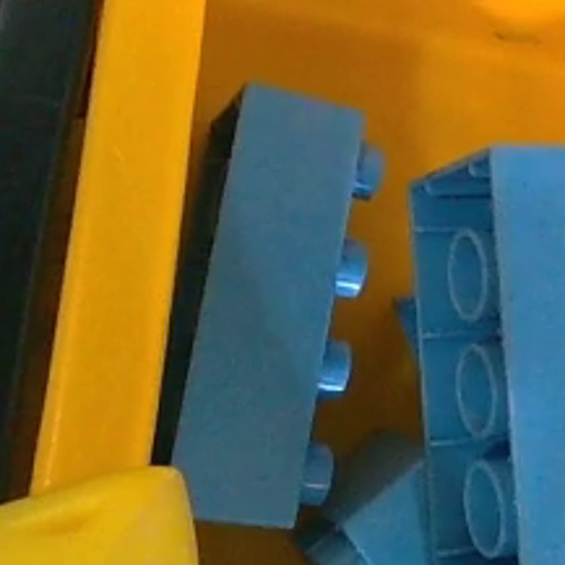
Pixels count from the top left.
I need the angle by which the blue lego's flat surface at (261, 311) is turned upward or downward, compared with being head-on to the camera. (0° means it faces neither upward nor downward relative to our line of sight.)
2° up
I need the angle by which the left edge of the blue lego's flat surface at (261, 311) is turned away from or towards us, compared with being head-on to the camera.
14° towards
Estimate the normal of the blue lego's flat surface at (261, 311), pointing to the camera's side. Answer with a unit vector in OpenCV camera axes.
x=0.25, y=-0.06, z=-0.97
